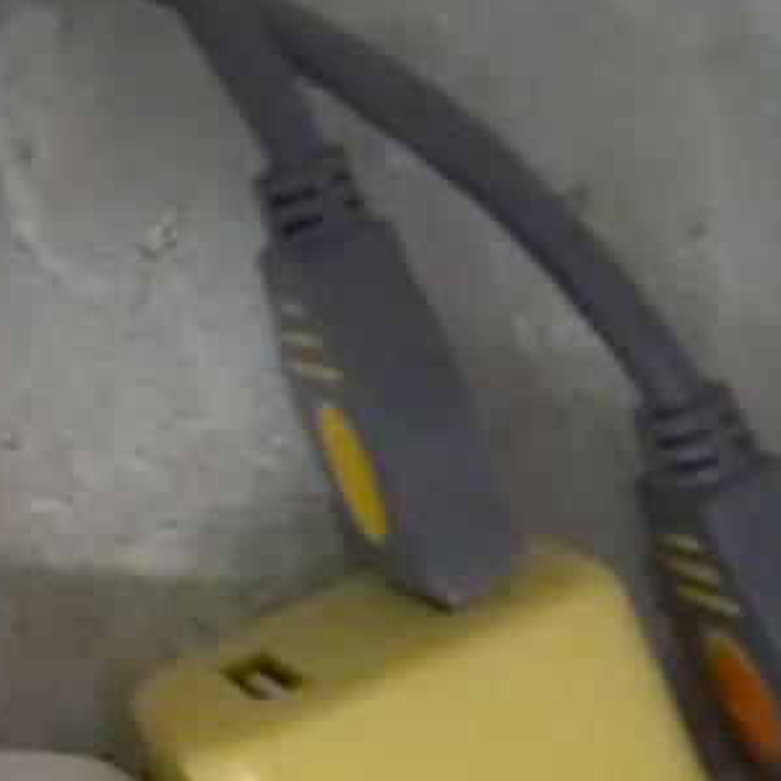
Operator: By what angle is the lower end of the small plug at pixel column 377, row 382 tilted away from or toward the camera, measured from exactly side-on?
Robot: Away from the camera by 12 degrees
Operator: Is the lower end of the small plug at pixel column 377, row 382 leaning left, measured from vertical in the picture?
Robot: No
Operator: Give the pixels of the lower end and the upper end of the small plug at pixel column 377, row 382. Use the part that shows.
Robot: column 466, row 606 and column 289, row 164
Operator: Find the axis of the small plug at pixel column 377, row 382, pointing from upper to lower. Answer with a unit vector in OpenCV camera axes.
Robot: (0.35, 0.91, 0.21)
